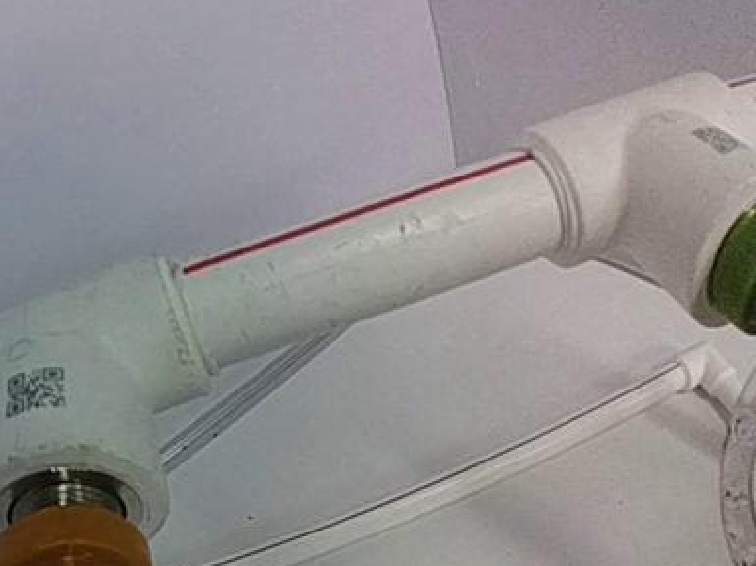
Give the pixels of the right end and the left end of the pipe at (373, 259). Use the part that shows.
(554, 195) and (192, 322)

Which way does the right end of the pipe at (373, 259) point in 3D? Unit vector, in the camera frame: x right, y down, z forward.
(0.92, -0.32, 0.22)

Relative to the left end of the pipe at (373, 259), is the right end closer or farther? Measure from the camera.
Farther.

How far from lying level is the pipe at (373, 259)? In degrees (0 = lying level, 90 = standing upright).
1°.

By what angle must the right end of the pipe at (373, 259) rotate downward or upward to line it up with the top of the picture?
Turn it 19° downward.

